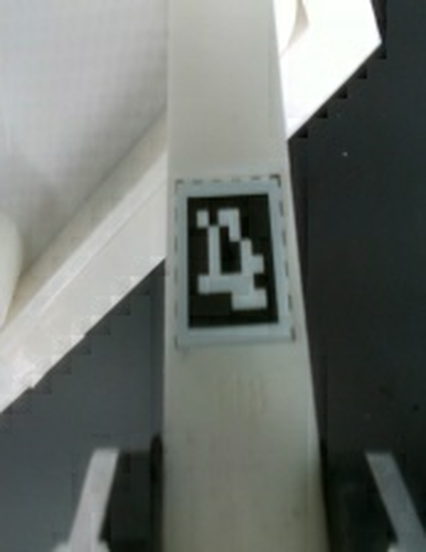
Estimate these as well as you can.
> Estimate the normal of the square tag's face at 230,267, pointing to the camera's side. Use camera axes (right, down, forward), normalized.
[-0.02, -0.42, -0.91]
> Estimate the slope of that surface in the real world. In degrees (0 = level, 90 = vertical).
69°
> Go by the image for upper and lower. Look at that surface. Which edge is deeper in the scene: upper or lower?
upper
